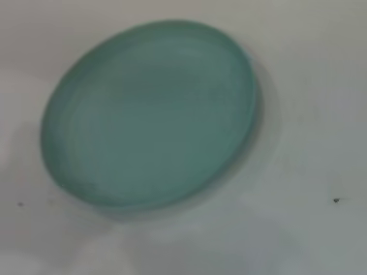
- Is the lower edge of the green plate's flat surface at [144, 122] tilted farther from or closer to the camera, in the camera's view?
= closer to the camera
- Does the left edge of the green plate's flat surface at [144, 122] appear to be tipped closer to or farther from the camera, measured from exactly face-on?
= farther from the camera
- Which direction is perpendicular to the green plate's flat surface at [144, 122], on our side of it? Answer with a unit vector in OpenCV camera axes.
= [-0.35, -0.55, -0.76]
